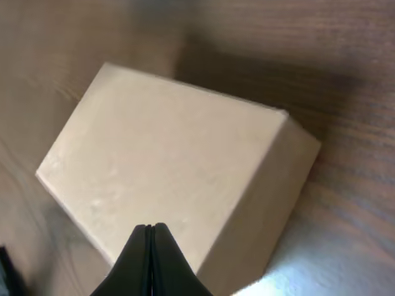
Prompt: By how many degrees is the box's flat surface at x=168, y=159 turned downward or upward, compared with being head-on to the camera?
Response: up by 14°

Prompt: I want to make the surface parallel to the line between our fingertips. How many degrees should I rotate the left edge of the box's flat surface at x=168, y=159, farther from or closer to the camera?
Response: turn it closer to the camera by 39°

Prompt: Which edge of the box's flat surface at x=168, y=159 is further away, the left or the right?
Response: left

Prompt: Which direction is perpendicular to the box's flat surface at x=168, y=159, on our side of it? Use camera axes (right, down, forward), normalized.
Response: [-0.50, -0.23, -0.84]

